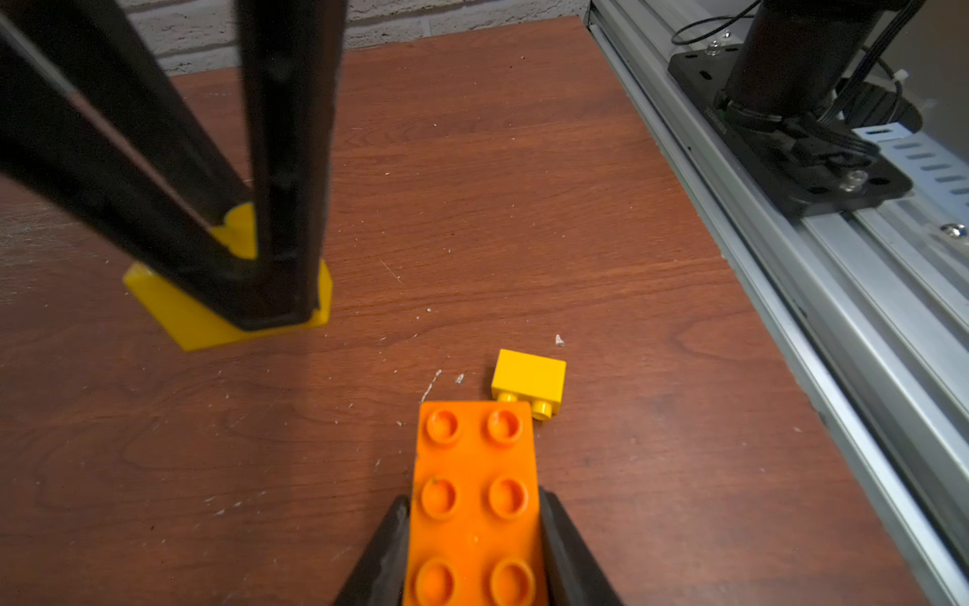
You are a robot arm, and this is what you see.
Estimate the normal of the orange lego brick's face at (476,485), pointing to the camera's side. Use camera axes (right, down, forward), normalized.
x=-0.06, y=-0.58, z=-0.82

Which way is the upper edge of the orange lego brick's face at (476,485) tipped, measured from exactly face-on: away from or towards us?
away

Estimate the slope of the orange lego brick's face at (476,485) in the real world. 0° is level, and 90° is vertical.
2 deg

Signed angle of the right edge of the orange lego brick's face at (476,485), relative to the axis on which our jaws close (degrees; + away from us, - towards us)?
-4

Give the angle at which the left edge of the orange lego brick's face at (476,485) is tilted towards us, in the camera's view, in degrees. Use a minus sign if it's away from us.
-4

